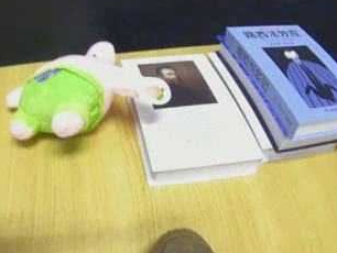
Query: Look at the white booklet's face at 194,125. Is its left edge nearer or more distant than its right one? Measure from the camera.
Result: nearer
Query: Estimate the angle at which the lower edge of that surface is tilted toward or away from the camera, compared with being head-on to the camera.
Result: toward the camera by 45°
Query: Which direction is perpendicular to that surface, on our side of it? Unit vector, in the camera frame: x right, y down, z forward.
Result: [0.11, -0.70, -0.71]
